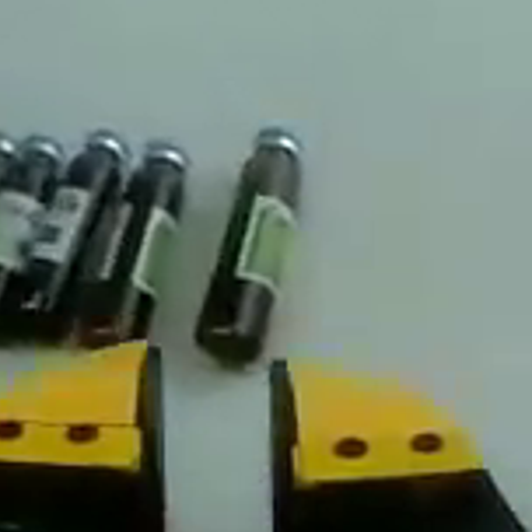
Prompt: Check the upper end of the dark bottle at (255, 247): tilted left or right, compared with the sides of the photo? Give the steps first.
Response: Ends: upper (287, 131); lower (223, 361)
Result: right

